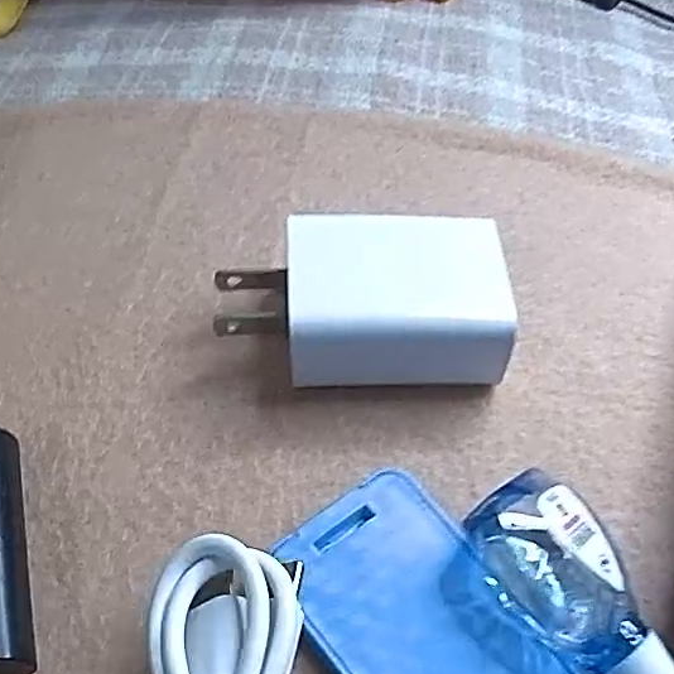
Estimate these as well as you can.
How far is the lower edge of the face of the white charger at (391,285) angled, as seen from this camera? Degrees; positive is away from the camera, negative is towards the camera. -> -40
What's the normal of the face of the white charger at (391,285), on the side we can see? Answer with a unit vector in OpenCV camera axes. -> [0.03, -0.58, -0.81]
